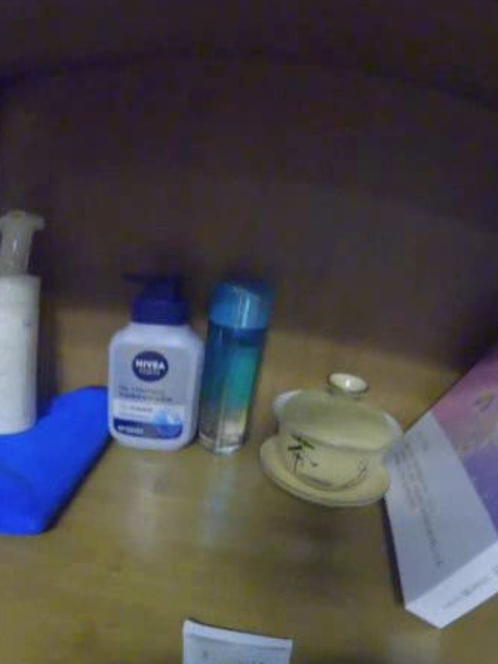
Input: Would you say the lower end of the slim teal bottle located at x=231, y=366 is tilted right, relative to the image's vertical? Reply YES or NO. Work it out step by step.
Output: Ends: lower x=219, y=454; upper x=245, y=280
Result: NO
